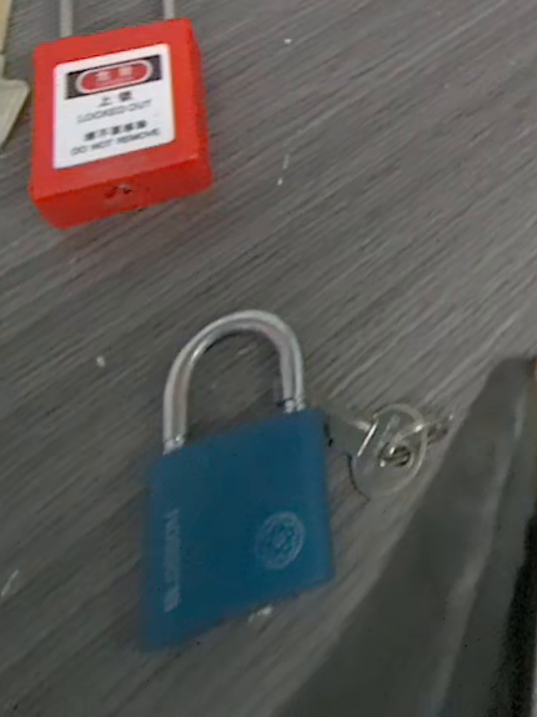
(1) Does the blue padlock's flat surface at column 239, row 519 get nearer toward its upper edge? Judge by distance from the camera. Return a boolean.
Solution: False
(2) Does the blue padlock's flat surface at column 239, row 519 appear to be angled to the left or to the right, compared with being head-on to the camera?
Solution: Left
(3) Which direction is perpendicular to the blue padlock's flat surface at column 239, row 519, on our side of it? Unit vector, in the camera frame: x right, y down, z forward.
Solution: (-0.16, -0.28, -0.95)
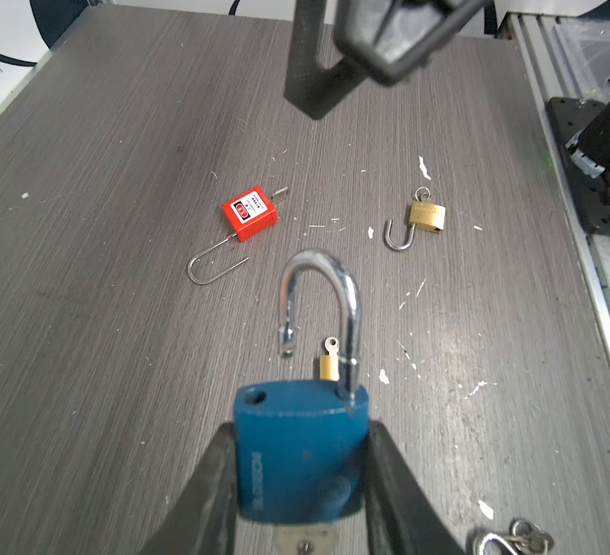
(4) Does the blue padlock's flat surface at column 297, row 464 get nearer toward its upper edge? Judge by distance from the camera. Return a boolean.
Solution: True
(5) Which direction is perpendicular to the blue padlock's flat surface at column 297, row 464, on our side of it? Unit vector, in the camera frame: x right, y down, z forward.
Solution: (0.02, 0.19, -0.98)
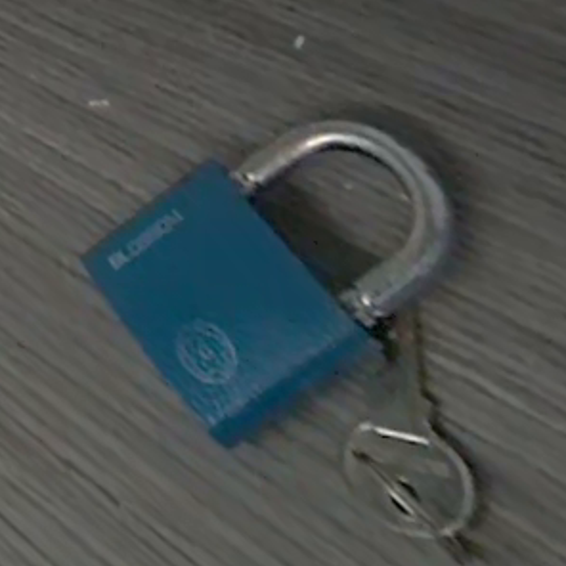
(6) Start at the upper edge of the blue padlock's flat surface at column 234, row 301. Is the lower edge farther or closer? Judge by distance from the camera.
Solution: Closer
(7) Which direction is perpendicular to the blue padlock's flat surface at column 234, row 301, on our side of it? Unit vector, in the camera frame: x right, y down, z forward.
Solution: (-0.35, -0.24, -0.91)
